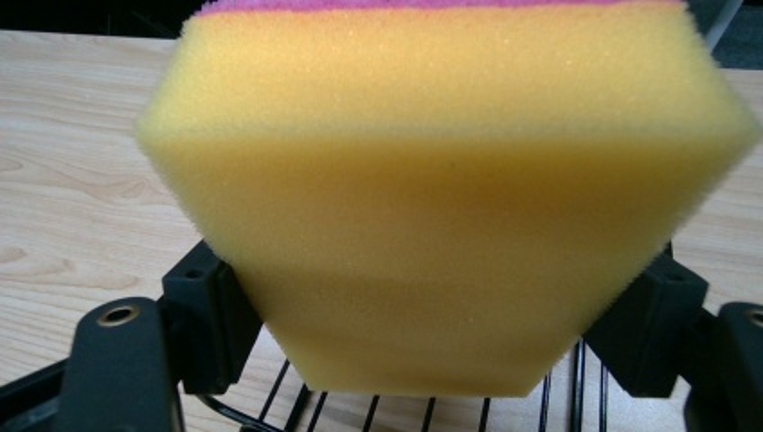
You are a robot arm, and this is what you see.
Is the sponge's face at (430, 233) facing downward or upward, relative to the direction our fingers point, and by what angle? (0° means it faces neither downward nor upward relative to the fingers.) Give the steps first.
Normal (right, down, forward): x=-0.07, y=0.78, z=-0.62
Fingers: x=-0.01, y=-0.31, z=0.95
Result: 33° downward.
